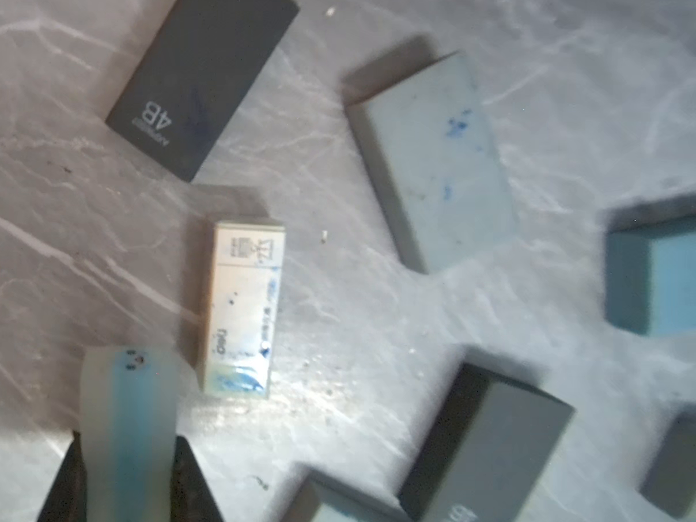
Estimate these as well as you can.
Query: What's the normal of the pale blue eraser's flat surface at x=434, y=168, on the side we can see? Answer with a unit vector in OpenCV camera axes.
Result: [0.45, 0.22, -0.86]
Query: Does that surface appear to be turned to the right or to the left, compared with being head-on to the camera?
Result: Right
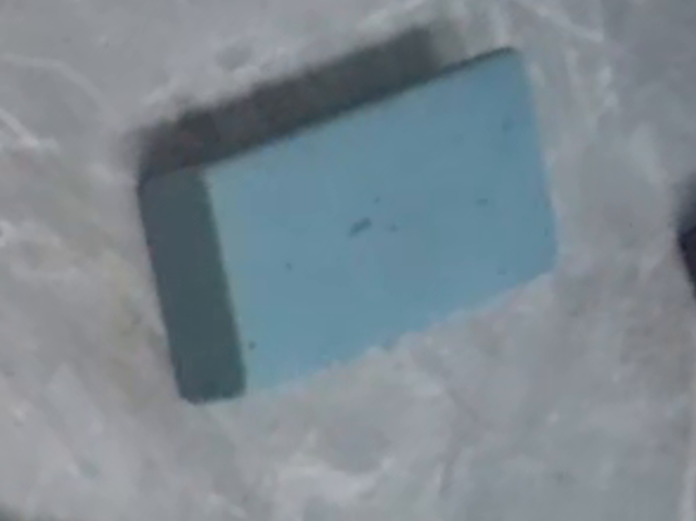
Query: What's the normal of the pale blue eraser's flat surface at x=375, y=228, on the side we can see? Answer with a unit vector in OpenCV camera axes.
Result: [0.73, -0.11, -0.67]
